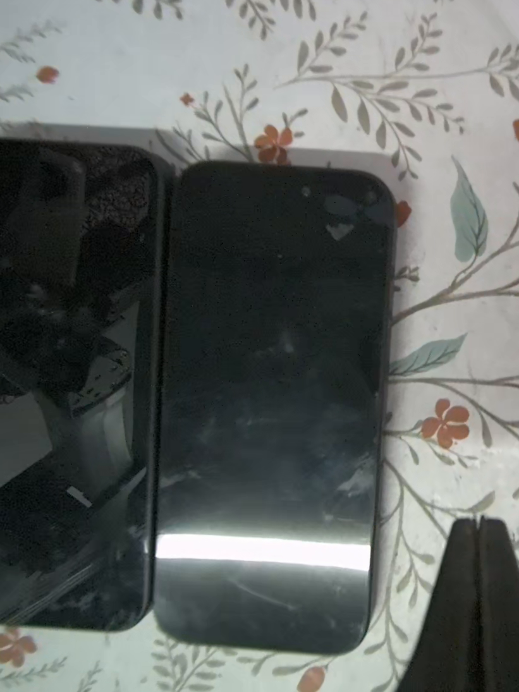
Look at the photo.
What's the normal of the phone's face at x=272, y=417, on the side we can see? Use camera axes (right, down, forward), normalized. [-0.46, 0.11, -0.88]
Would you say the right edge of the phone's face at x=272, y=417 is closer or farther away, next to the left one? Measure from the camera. closer
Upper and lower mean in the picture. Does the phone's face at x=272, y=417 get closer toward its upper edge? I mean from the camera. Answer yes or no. yes
